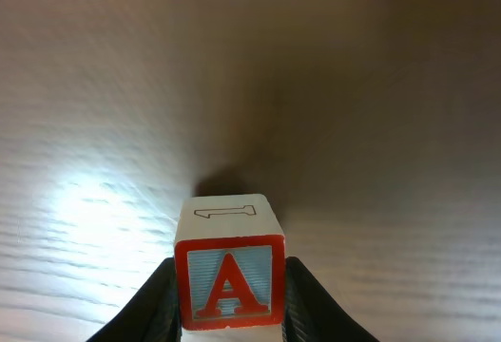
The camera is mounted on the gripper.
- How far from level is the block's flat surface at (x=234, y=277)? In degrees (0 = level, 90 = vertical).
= 4 degrees
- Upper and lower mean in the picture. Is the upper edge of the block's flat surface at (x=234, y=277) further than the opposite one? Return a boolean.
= false
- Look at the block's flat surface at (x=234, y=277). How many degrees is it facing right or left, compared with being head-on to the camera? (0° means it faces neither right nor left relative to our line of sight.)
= right by 3 degrees
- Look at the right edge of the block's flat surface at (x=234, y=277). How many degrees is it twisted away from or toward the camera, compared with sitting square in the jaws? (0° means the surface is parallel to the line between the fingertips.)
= away from the camera by 2 degrees
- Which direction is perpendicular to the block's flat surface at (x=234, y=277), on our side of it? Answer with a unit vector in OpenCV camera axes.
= [0.10, 0.19, -0.98]
